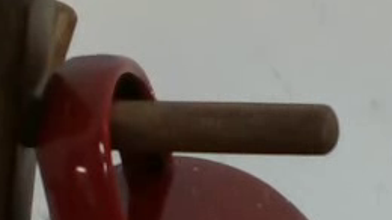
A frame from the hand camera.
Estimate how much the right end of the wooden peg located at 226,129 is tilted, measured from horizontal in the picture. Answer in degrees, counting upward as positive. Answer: -1
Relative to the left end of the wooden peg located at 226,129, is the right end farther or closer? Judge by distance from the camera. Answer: closer
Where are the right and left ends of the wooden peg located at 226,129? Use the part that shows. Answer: 338,131 and 112,126
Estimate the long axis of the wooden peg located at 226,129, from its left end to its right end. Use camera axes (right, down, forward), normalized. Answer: (0.93, 0.01, -0.36)
